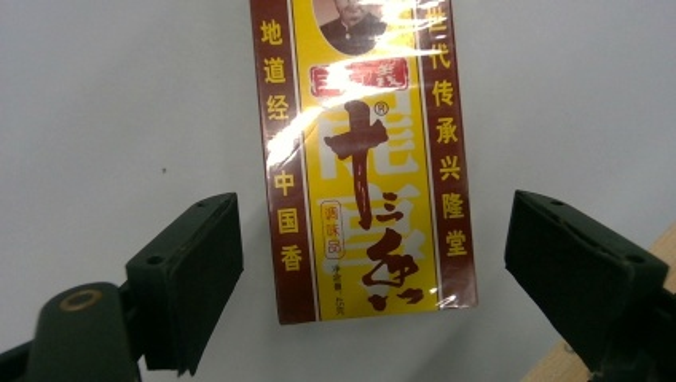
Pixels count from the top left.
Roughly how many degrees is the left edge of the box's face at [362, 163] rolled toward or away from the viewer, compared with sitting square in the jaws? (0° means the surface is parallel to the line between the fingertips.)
1° toward
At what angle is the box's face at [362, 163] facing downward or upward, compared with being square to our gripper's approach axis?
19° up
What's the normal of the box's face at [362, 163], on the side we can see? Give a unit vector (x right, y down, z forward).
x=0.01, y=0.00, z=-1.00
